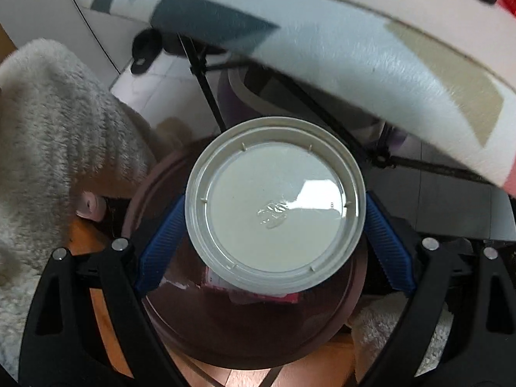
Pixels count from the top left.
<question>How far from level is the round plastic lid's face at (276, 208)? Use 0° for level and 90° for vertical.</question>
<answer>2 degrees</answer>
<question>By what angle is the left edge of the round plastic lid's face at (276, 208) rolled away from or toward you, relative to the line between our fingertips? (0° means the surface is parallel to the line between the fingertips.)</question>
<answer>6 degrees away from me</answer>
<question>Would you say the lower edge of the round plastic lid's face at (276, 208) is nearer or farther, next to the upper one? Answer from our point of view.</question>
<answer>Nearer</answer>
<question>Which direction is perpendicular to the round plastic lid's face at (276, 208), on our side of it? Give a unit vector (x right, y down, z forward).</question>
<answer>(-0.17, -0.25, -0.95)</answer>
